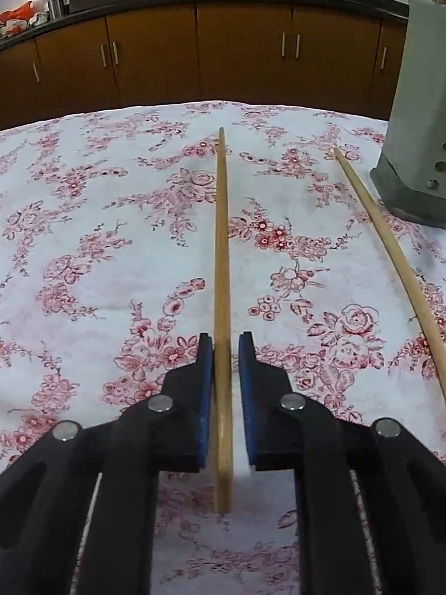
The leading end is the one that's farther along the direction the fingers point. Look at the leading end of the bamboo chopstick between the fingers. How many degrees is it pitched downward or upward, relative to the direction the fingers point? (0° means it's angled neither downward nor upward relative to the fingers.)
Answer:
34° upward.
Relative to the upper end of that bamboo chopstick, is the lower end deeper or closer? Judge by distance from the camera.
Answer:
Closer.
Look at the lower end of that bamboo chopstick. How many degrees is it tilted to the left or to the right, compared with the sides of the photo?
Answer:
0°.
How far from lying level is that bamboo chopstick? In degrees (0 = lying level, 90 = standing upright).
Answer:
2°.
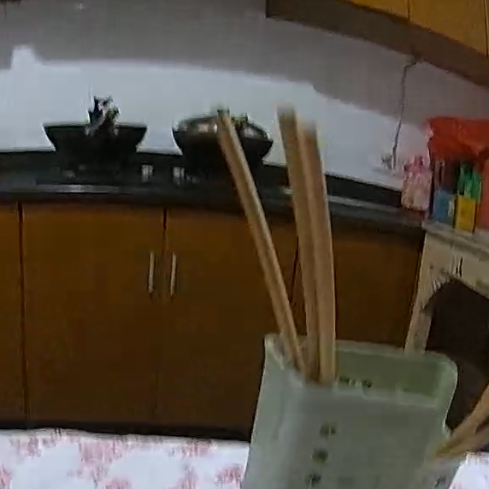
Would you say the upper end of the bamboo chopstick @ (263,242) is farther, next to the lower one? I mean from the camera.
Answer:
No.
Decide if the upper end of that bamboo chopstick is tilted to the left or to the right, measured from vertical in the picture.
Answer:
To the left.
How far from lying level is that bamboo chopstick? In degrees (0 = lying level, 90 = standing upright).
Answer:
66°.
